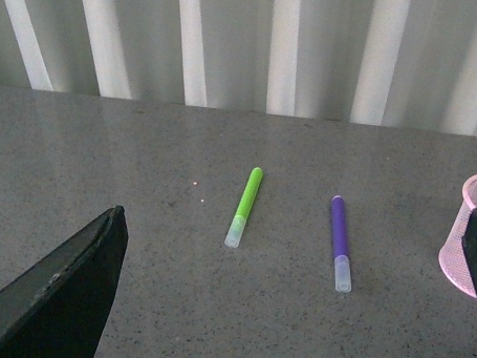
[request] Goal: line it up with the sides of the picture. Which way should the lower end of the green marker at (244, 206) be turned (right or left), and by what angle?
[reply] turn it right by 20°
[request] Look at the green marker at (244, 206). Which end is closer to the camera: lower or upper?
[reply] lower
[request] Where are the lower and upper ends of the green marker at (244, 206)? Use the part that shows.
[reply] (230, 246) and (259, 168)
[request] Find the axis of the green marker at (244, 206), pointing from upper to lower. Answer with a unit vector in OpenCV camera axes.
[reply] (-0.26, 0.61, -0.75)
